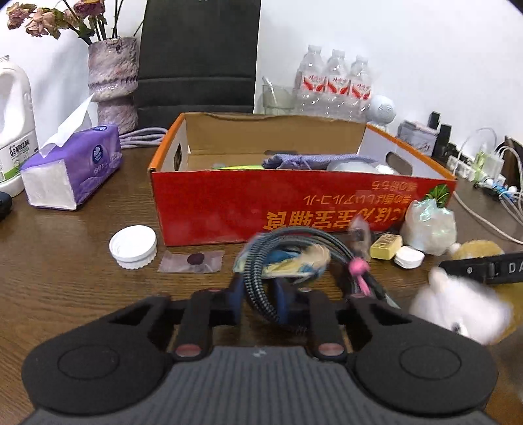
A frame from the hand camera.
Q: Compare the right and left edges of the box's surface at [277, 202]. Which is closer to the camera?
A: Left
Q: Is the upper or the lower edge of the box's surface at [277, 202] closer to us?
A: Upper
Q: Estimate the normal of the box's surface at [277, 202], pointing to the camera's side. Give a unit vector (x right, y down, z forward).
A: [0.18, 0.59, -0.78]
